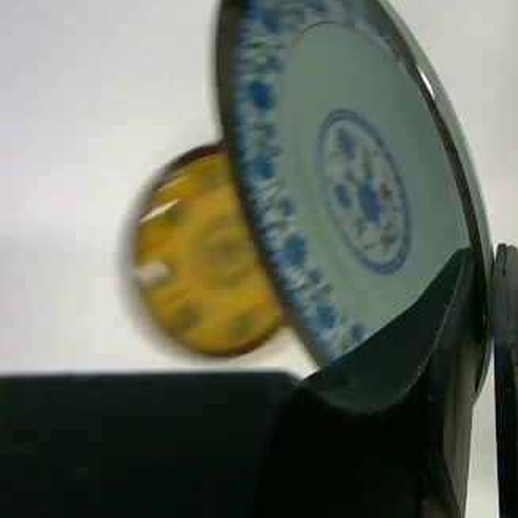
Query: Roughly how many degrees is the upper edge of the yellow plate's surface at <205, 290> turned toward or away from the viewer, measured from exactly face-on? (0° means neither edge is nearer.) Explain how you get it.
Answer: Normal (right, down, forward): [-0.55, -0.06, -0.83]
Result: Away by 2°.
